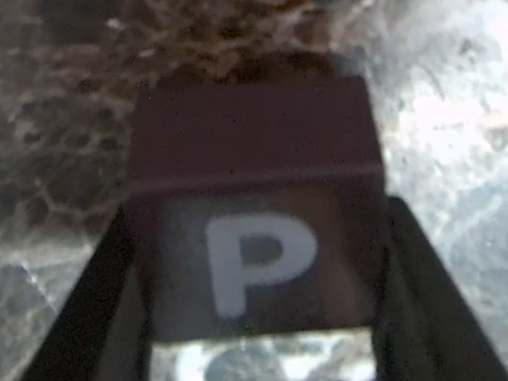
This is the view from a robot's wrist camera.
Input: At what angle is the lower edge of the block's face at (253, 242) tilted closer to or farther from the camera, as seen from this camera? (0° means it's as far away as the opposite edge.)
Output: 49 degrees farther
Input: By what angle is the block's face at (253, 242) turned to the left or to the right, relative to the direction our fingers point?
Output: 0 degrees
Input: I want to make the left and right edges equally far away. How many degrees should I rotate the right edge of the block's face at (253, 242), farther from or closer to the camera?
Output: Turn it 1 degree farther from the camera
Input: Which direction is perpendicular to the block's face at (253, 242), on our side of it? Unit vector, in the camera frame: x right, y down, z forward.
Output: x=-0.01, y=0.72, z=-0.69
